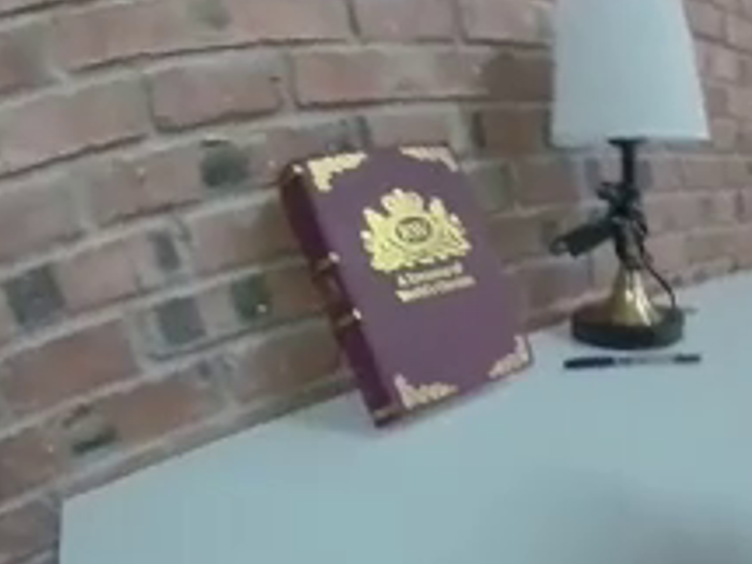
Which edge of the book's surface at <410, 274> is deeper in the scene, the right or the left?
right
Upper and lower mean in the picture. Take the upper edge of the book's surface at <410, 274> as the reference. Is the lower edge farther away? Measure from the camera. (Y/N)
N
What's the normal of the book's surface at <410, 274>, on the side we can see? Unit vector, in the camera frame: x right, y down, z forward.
(0.40, -0.35, -0.85)
